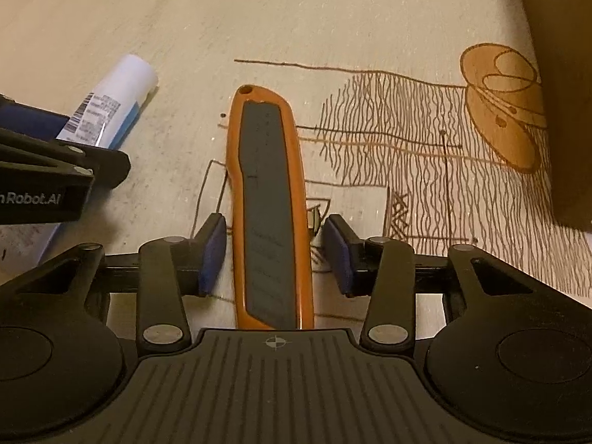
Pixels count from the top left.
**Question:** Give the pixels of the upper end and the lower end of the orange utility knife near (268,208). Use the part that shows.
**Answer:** (258,84) and (279,331)

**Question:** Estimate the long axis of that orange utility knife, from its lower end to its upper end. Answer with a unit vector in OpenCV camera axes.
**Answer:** x=-0.11, y=-0.85, z=0.51

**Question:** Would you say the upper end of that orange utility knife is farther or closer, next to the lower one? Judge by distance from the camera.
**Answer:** Farther

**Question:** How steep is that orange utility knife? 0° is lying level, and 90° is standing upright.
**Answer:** 5°

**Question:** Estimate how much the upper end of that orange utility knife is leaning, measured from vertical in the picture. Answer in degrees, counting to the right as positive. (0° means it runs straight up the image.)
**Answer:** -5

